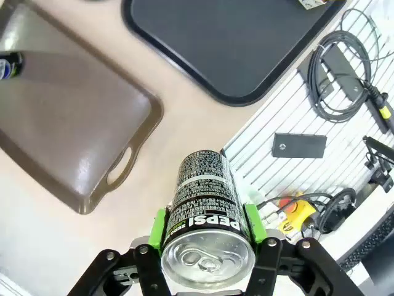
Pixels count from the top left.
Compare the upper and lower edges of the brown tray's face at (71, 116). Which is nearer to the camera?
Upper
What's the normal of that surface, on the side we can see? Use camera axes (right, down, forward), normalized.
(0.03, 0.39, -0.92)
